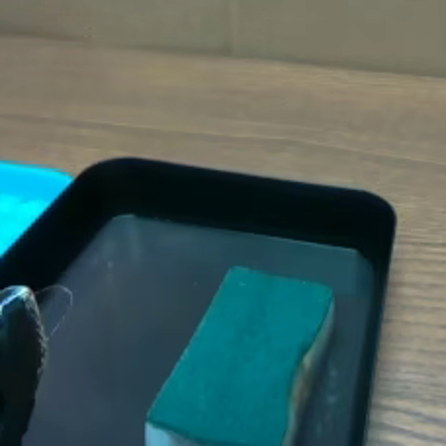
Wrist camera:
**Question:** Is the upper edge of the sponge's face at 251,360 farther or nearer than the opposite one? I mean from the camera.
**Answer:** farther

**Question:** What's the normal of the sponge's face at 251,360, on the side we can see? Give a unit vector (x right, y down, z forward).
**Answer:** x=-0.01, y=-0.78, z=-0.62

